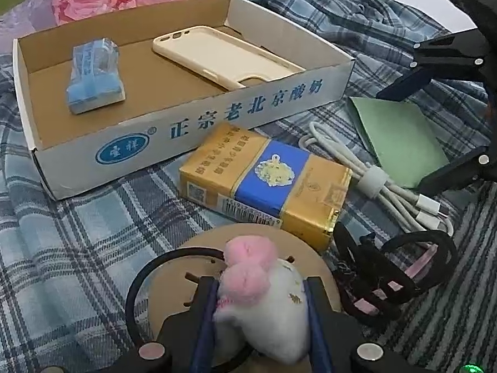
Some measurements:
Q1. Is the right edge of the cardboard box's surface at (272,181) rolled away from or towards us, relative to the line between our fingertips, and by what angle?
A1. 8° away

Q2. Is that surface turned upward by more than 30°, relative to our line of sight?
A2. Yes

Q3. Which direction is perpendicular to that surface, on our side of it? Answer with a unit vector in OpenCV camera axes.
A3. (0.12, -0.69, -0.72)

